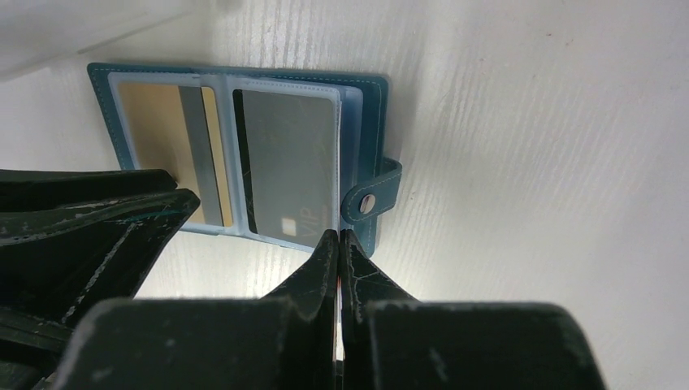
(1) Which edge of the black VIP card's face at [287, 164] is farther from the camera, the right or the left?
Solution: Left.
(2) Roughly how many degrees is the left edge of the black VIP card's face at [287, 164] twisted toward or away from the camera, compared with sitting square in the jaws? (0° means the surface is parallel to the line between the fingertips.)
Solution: 14° away.
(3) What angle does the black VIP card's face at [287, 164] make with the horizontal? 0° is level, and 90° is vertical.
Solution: 5°.
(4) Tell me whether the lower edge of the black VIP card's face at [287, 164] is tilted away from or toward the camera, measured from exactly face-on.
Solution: Away.
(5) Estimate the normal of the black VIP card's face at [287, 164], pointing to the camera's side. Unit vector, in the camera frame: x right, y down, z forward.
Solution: [-0.24, 0.44, -0.87]
